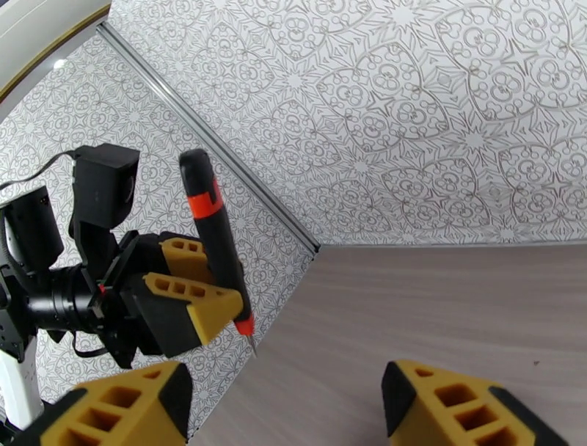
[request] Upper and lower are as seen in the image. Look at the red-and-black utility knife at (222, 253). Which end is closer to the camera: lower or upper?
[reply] The upper end.
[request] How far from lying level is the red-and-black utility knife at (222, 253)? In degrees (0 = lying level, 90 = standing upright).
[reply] 59°.
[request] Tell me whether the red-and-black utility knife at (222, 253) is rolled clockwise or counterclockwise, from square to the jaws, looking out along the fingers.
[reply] Counterclockwise.
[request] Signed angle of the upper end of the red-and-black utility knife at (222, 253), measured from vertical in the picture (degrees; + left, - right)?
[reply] 19
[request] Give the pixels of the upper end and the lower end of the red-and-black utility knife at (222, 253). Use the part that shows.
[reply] (190, 150) and (260, 354)
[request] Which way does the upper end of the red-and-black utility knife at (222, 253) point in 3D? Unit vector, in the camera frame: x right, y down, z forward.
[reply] [-0.15, -0.84, -0.52]
